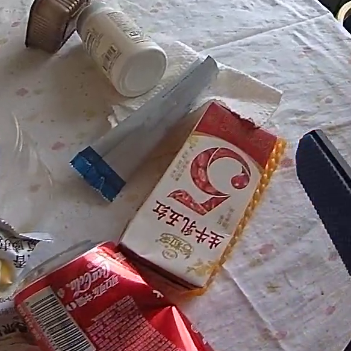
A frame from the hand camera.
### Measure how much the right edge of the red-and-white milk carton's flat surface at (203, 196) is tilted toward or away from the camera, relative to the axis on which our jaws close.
away by 8 degrees

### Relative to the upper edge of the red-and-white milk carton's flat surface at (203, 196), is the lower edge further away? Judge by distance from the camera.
no

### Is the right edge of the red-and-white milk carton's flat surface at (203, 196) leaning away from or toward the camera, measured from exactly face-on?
away

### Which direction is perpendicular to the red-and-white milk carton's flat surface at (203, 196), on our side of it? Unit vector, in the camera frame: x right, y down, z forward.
[0.22, -0.34, -0.91]

